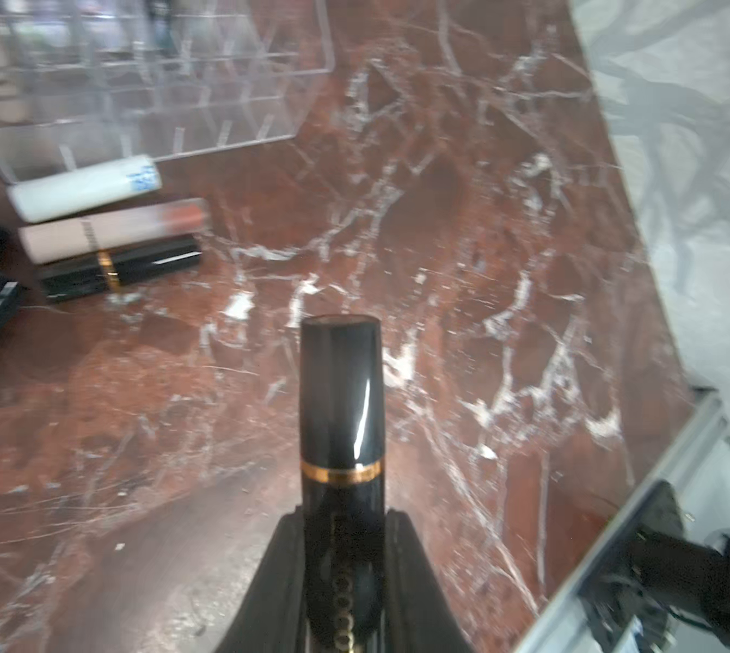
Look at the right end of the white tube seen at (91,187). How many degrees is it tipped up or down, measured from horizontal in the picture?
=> 16 degrees up.
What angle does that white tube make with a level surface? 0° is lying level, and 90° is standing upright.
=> 2 degrees.
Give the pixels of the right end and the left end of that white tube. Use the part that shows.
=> (156,168) and (15,209)
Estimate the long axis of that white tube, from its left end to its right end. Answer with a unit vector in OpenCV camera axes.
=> [0.76, -0.44, 0.47]
